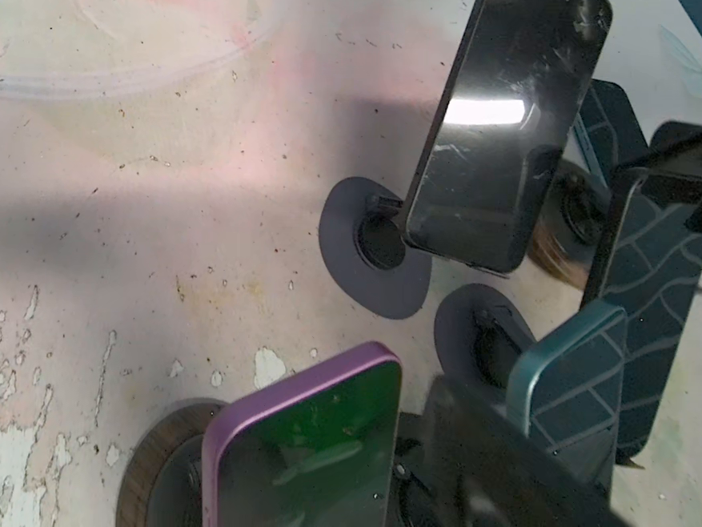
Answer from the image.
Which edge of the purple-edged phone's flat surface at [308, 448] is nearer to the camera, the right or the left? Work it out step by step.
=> Normal (right, down, forward): [0.66, 0.44, -0.61]
Result: left
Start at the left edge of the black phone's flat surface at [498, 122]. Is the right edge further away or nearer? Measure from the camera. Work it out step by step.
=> Normal (right, down, forward): [0.37, 0.36, -0.86]
Result: further away
